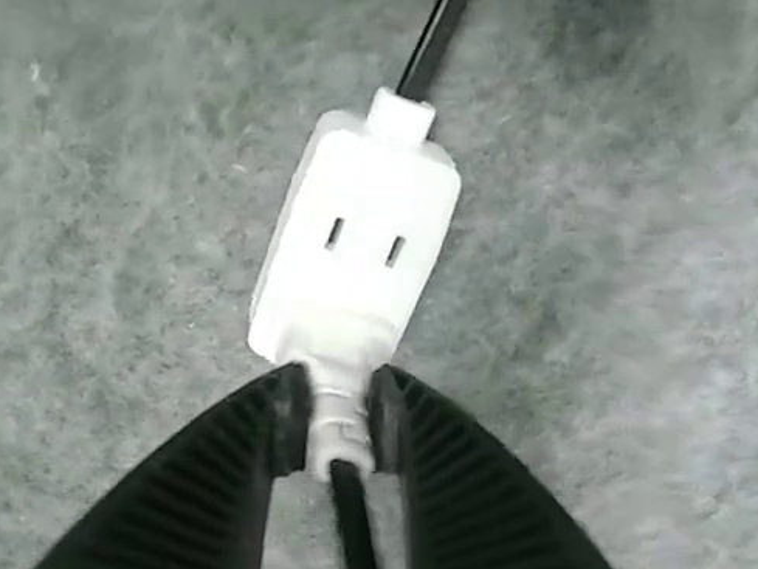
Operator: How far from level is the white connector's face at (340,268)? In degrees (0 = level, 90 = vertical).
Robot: 2 degrees
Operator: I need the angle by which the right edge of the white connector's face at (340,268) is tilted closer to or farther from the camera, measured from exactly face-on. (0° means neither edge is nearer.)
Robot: 1 degree farther from the camera
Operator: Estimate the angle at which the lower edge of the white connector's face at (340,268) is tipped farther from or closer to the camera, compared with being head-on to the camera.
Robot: 25 degrees farther from the camera
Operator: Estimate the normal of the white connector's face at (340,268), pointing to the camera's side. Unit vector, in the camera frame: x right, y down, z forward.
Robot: (0.07, 0.45, -0.89)
